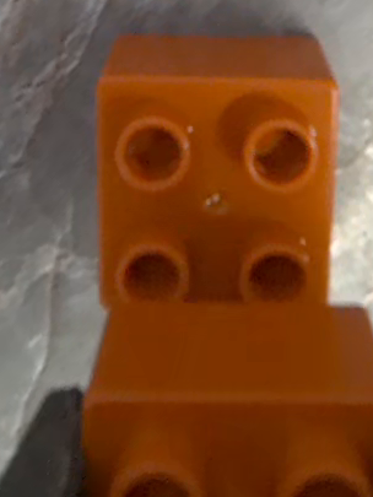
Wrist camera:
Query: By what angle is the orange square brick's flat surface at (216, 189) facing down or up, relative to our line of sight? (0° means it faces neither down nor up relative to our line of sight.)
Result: Down by 20°
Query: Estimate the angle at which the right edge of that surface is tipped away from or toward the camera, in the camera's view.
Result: 0°
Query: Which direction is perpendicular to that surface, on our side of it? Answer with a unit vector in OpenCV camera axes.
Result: [-0.04, 0.41, -0.91]
